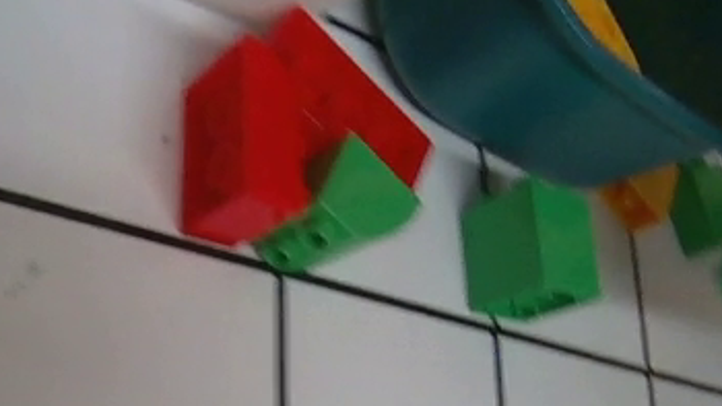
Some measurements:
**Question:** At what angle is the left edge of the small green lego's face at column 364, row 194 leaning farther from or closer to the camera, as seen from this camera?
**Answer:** Closer by 46 degrees

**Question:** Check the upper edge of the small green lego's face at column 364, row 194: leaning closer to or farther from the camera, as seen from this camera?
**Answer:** Farther

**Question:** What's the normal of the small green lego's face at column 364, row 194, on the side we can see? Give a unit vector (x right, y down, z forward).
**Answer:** x=0.68, y=-0.32, z=-0.66

